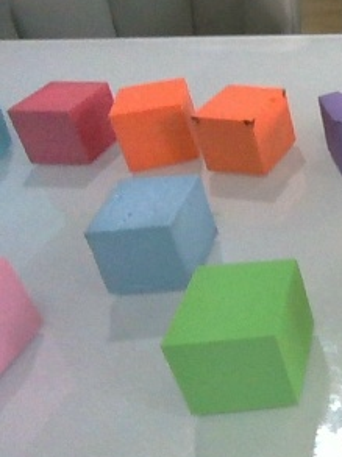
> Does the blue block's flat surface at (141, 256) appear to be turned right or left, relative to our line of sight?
Left
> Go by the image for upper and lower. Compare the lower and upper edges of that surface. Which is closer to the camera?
Upper
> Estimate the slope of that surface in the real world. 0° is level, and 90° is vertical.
88 degrees
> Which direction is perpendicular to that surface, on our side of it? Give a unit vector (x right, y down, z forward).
(-0.25, 0.66, -0.71)
